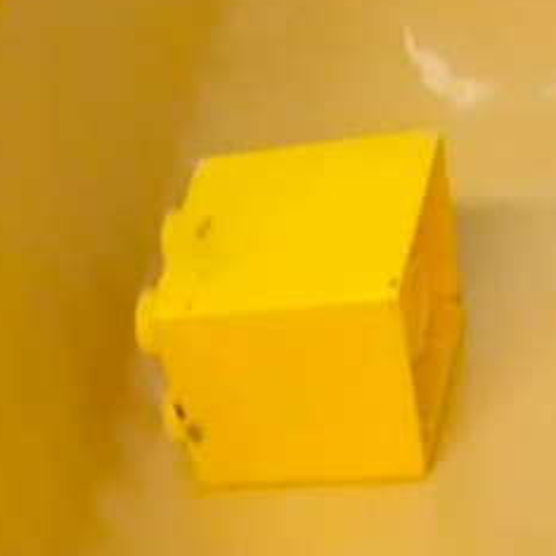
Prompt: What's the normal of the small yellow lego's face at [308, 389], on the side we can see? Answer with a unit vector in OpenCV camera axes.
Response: x=-0.17, y=0.60, z=-0.78

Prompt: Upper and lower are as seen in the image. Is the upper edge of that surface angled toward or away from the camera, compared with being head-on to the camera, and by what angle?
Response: toward the camera by 40 deg

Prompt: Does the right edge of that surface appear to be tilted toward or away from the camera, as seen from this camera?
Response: toward the camera

